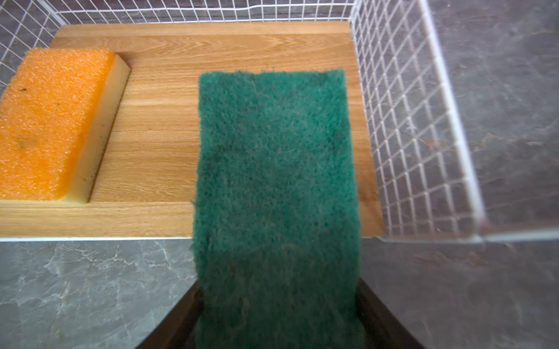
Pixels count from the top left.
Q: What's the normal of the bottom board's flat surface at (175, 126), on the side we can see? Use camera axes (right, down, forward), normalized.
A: x=0.00, y=-0.31, z=-0.95
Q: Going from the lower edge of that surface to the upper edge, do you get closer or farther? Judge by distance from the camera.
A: farther
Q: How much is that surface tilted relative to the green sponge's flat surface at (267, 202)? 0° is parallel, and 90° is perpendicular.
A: 7°
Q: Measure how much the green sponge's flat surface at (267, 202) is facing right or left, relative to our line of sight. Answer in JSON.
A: {"direction": "left", "degrees": 3}
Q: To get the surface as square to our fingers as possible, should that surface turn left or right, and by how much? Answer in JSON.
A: {"turn": "right", "degrees": 2}
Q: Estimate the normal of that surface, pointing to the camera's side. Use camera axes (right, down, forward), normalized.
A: x=0.00, y=-0.20, z=-0.98
